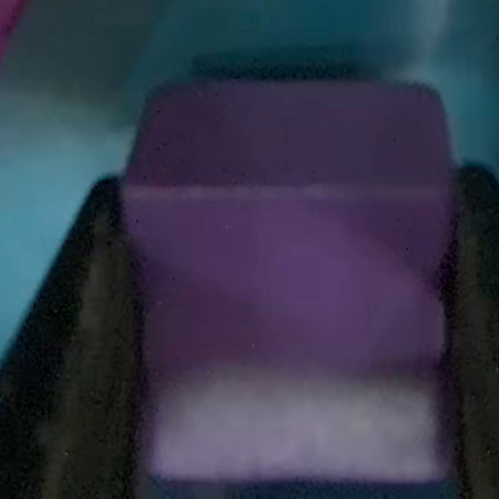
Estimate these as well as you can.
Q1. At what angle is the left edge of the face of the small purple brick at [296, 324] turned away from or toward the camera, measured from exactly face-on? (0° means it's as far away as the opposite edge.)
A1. 0 degrees

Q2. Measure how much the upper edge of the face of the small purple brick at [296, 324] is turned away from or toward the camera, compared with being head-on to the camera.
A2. toward the camera by 44 degrees

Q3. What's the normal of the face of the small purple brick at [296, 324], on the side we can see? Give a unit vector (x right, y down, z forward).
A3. [-0.04, 0.65, -0.76]

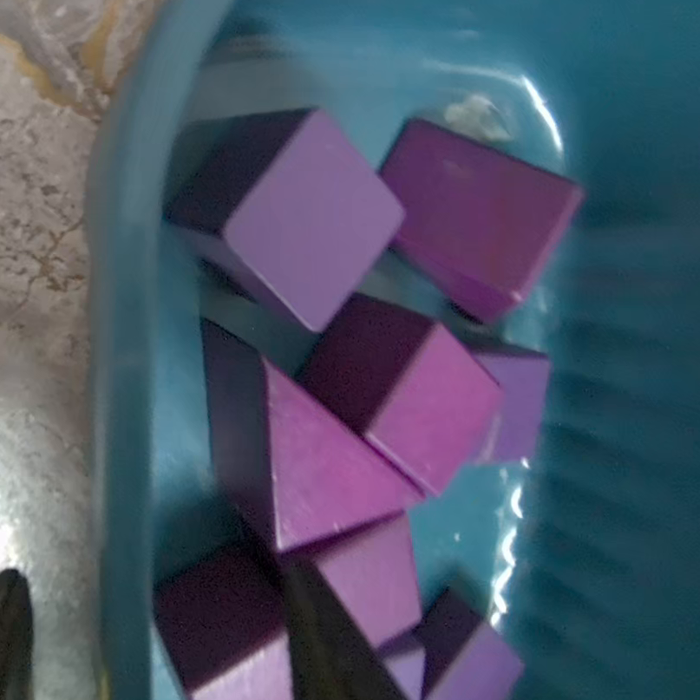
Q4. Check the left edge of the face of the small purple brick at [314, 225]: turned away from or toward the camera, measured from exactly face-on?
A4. toward the camera

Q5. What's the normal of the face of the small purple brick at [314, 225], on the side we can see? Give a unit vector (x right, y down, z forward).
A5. [0.59, 0.29, -0.75]

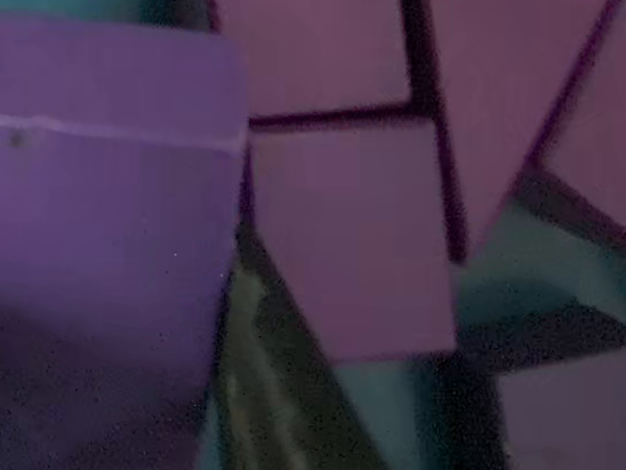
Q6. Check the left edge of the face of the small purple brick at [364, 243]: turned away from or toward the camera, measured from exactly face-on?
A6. toward the camera

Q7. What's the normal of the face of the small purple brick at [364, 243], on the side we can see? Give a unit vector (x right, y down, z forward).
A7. [0.37, 0.28, -0.89]

